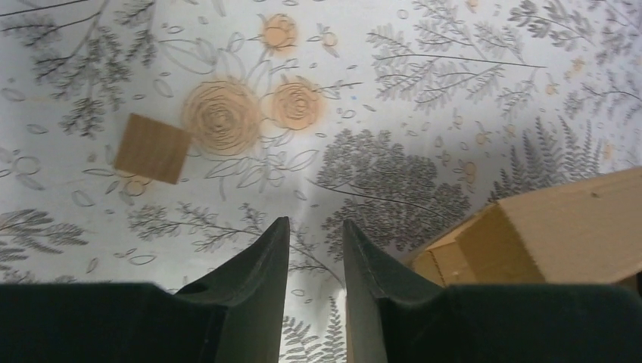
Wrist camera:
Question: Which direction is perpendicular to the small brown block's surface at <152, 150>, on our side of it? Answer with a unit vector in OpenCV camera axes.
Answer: x=0.42, y=0.10, z=-0.90

